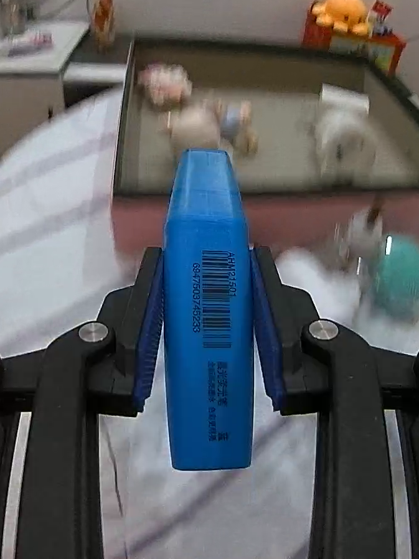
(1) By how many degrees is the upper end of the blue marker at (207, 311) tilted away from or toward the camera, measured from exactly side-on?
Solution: Away by 7 degrees.
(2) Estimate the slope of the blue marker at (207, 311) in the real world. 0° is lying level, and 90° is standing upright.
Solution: 23 degrees.
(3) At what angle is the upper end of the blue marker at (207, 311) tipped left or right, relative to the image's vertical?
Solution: Left by 1 degree.
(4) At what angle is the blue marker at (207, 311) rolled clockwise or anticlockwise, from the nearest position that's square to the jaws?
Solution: Anticlockwise by 1 degree.
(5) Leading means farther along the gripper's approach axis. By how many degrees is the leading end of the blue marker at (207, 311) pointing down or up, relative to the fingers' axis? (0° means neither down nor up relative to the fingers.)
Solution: Up by 46 degrees.
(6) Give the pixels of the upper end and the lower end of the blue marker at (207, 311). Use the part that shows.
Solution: (204, 149) and (210, 469)
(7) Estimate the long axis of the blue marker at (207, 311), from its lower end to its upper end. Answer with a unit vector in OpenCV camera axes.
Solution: [-0.02, -0.98, 0.18]
